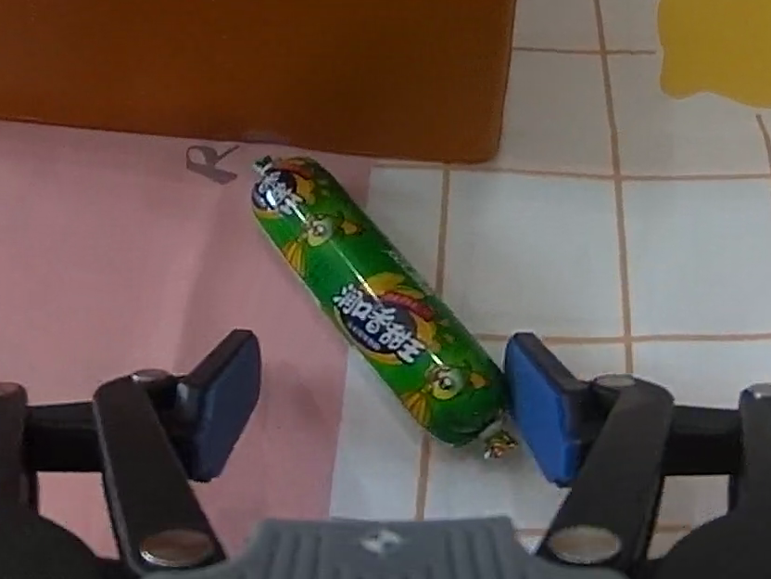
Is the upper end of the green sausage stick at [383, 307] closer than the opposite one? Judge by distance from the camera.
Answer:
no
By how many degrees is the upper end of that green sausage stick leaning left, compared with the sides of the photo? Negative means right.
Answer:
39
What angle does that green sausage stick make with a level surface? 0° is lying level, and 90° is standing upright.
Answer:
1 degree
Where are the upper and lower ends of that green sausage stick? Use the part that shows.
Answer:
[264, 157] and [503, 454]
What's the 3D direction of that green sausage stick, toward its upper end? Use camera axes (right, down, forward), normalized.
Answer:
[-0.60, -0.73, 0.33]
